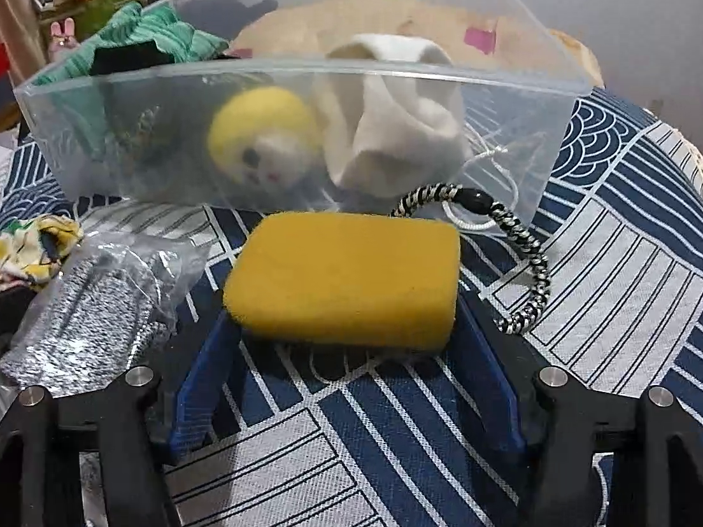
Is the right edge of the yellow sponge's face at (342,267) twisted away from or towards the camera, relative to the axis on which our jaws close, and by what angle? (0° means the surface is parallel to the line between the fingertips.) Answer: towards by 6 degrees
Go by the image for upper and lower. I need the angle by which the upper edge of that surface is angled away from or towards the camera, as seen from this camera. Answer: away by 36 degrees
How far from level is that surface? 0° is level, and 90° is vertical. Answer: 4 degrees
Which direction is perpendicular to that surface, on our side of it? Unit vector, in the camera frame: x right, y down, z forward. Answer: x=-0.09, y=-0.60, z=-0.80
